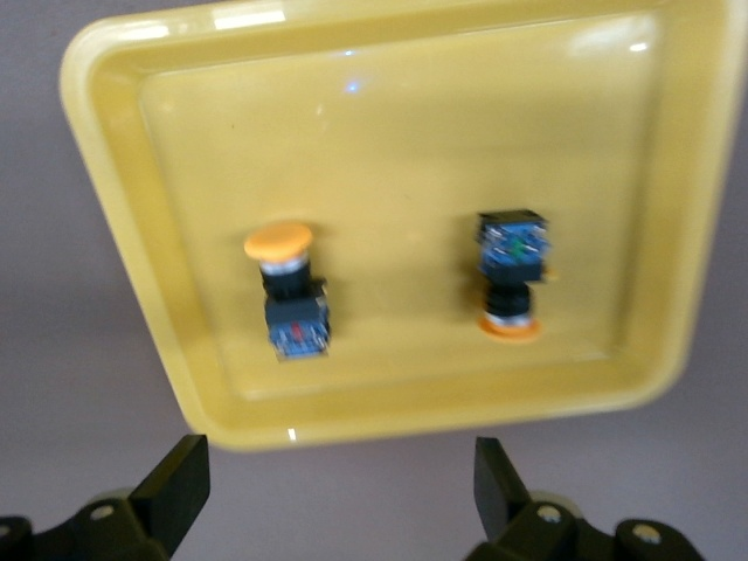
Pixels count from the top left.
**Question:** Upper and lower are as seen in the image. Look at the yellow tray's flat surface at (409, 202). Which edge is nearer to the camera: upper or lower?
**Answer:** upper

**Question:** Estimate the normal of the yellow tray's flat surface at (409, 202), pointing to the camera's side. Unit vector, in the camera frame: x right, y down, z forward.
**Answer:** (0.02, 0.42, -0.91)

